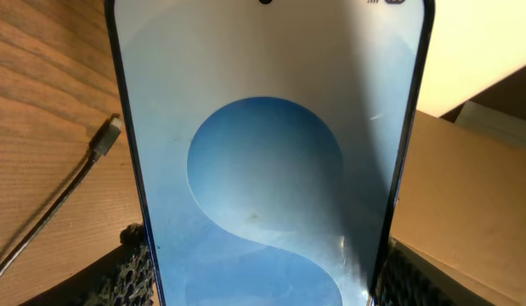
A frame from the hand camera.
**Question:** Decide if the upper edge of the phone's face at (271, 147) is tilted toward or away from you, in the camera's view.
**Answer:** Toward.

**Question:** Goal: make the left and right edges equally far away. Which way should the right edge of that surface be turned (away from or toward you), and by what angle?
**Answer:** Turn it away from me by 1°.

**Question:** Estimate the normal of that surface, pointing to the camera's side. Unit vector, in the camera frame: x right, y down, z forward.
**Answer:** x=-0.04, y=0.33, z=-0.94

